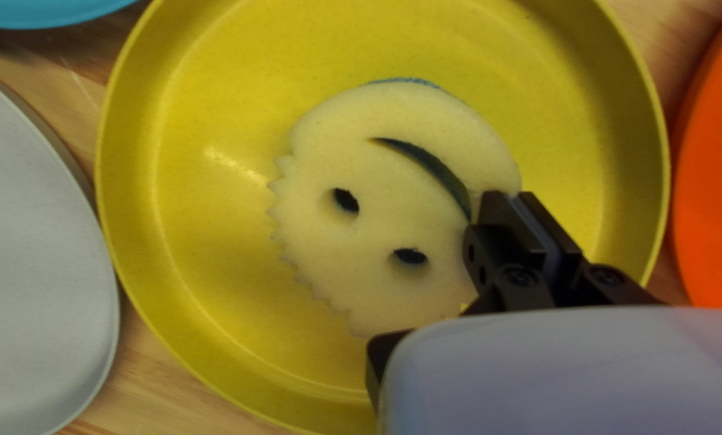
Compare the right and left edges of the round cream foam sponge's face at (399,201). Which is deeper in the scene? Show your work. Normal (right, down, forward): [-0.22, 0.43, -0.87]
Result: Left
